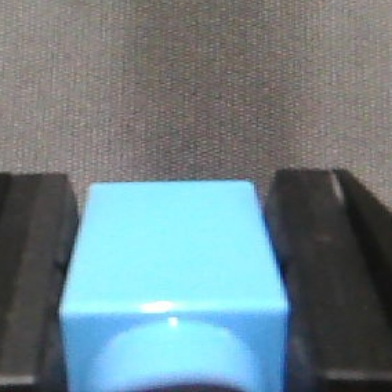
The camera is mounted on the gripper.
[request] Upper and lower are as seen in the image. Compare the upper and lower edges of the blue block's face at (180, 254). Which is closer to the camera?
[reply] The lower edge
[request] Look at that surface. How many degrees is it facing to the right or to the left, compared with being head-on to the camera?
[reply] 1° to the left
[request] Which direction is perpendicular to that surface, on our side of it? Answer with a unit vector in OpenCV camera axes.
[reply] (0.00, -0.85, -0.52)
